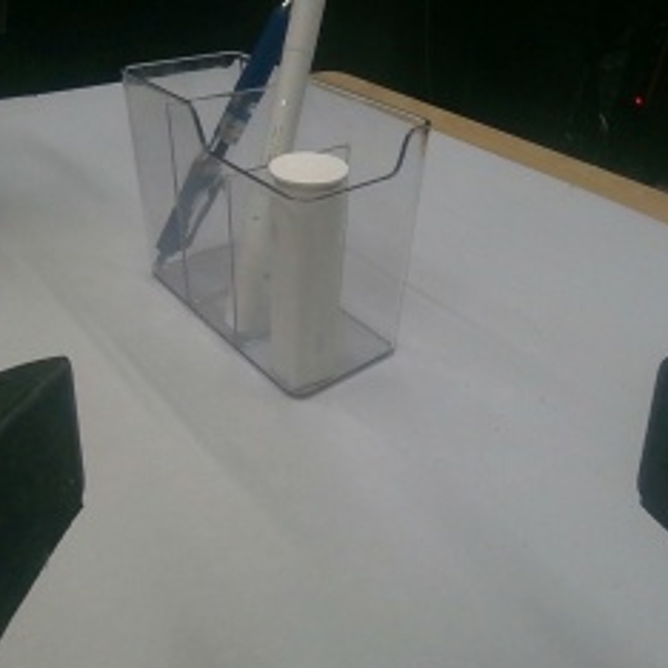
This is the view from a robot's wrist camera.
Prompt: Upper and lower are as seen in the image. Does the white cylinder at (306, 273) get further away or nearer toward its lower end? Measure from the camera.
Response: Further away

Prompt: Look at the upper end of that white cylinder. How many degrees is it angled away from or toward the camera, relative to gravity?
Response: 1° toward

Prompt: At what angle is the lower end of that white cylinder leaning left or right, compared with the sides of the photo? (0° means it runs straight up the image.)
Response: 2° left

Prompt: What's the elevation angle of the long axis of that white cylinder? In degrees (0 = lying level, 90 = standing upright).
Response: 89°

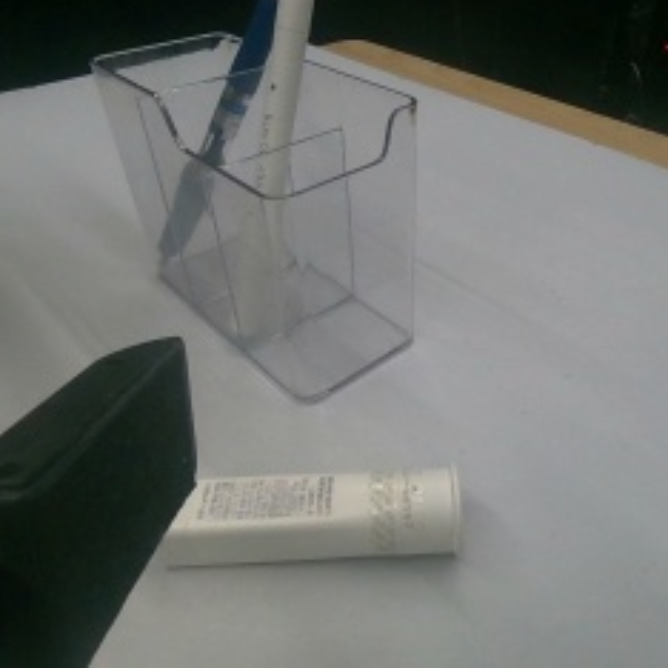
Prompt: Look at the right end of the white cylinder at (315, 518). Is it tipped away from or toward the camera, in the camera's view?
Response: Toward

